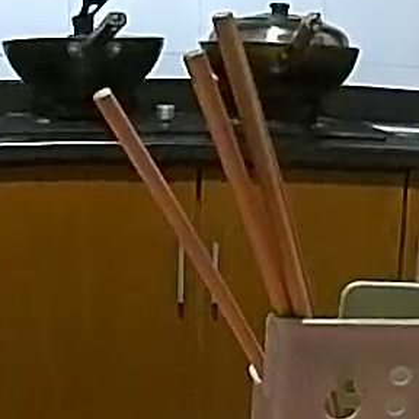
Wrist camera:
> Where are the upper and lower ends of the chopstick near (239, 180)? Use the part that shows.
(191, 50) and (285, 312)
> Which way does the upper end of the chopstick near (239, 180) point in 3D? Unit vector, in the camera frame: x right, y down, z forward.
(-0.32, -0.85, -0.42)
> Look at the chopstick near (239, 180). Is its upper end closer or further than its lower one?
closer
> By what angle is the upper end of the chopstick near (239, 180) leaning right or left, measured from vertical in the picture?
20° left
